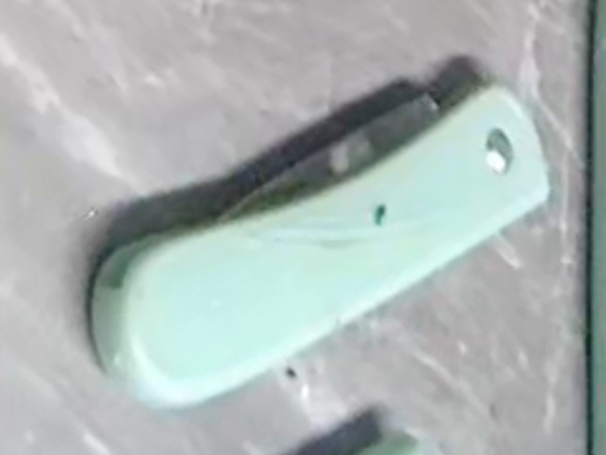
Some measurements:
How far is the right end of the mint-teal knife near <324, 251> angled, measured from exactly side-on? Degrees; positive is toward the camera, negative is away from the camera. -40
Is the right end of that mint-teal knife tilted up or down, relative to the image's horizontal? up
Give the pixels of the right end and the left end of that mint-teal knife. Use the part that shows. <537, 132> and <104, 373>
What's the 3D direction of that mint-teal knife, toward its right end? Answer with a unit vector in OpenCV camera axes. [0.71, -0.33, 0.62]
